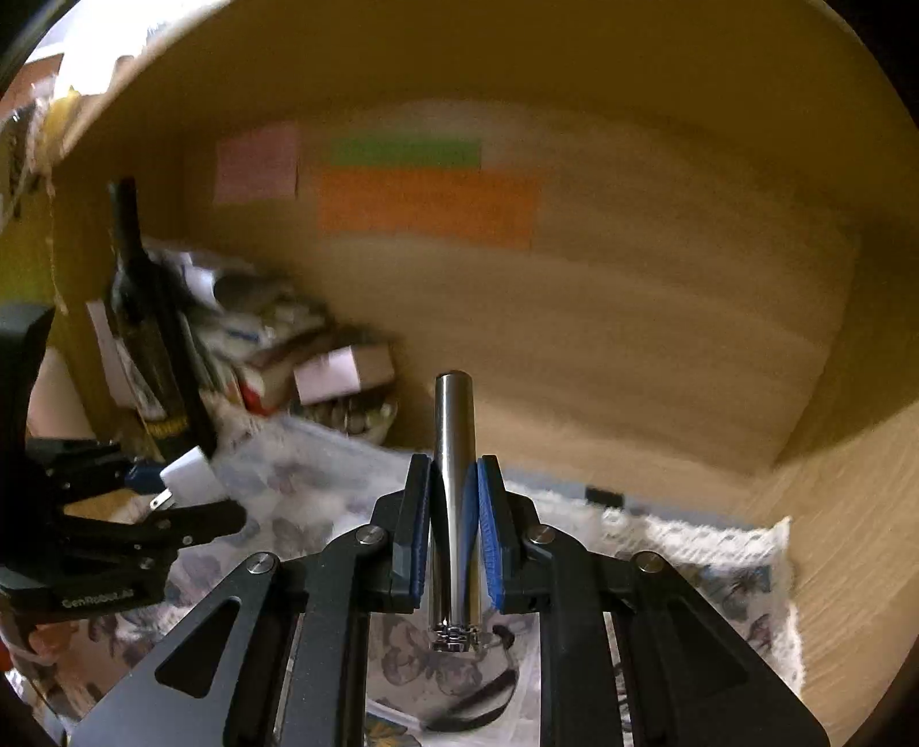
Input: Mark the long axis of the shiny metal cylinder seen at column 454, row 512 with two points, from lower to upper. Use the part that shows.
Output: column 454, row 651 and column 453, row 371
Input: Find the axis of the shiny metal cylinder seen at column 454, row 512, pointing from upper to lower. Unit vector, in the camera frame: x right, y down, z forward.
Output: x=0.02, y=0.78, z=-0.63
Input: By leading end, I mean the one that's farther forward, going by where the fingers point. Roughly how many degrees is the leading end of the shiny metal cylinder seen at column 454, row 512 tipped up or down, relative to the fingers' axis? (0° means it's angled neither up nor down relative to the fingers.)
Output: Up by 37 deg.
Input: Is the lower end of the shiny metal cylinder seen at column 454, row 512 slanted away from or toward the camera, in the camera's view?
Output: Toward the camera.
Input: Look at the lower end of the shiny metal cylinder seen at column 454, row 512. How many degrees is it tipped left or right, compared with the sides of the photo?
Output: 0 deg.
